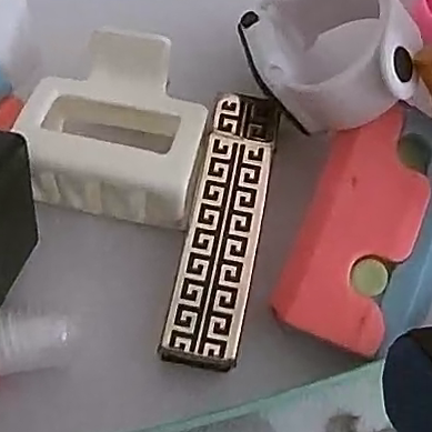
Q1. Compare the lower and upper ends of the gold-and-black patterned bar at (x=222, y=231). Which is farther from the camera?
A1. the upper end

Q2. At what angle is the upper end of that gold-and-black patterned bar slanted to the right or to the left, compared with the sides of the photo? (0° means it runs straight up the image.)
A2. 12° to the right

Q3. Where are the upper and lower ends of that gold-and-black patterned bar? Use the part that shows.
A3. (x=250, y=95) and (x=191, y=367)

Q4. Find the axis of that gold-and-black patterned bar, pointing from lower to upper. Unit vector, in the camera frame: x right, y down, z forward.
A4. x=0.20, y=-0.90, z=0.38

